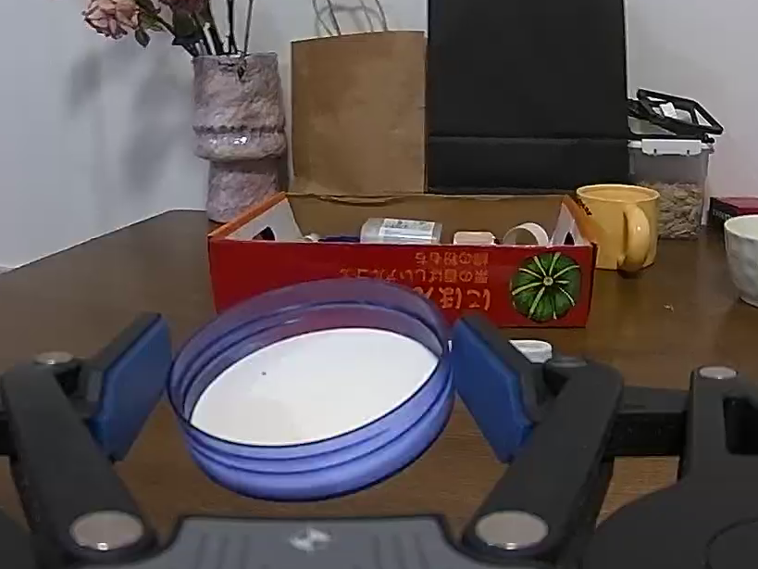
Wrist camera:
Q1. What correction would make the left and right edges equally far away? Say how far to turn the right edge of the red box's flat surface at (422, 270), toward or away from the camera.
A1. turn it 6 degrees away from the camera

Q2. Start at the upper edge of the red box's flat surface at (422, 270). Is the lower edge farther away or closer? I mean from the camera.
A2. farther away

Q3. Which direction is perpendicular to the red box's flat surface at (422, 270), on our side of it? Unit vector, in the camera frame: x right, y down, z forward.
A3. (-0.15, 0.33, -0.93)

